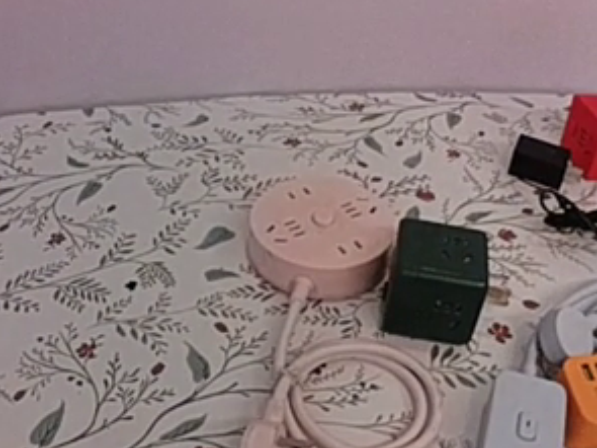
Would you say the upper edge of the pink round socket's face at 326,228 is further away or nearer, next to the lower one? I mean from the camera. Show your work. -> Normal (right, down, forward): x=0.05, y=-0.77, z=-0.64
Result: Further away.
